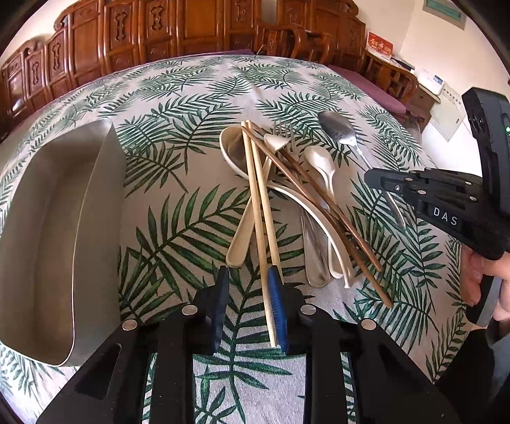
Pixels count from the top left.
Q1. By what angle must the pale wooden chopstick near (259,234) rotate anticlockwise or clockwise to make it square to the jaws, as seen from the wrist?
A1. turn it clockwise by 7°

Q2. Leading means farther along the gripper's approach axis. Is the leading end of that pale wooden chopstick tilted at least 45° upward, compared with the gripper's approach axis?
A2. yep

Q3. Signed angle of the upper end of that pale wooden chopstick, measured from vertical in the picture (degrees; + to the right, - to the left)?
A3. -7

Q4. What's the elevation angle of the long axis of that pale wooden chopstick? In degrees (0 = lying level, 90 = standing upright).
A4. 11°

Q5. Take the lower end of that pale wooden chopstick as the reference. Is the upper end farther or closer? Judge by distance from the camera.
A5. farther

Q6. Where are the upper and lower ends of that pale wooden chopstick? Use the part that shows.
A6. (244,121) and (272,347)

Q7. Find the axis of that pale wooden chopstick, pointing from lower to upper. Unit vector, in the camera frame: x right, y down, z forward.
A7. [-0.11, -0.92, 0.36]

